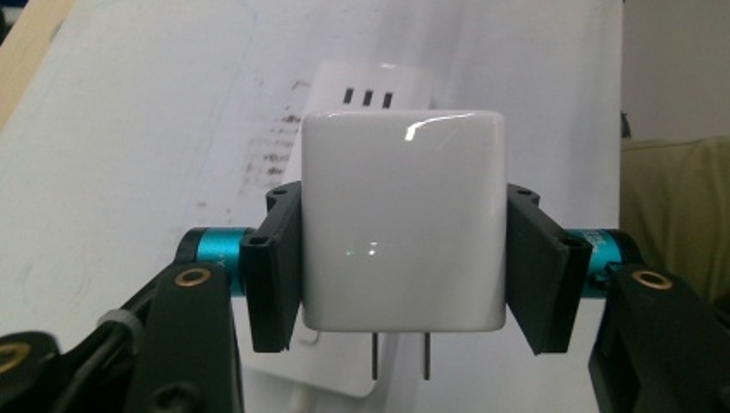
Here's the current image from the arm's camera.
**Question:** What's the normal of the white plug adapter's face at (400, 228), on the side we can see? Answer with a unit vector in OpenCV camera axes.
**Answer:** (-0.02, 0.01, -1.00)

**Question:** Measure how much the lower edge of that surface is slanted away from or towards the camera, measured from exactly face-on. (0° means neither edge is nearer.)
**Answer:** away by 4°

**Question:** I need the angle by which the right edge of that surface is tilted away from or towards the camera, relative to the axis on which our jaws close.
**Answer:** towards by 1°

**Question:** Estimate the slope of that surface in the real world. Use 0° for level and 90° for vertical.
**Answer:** 20°

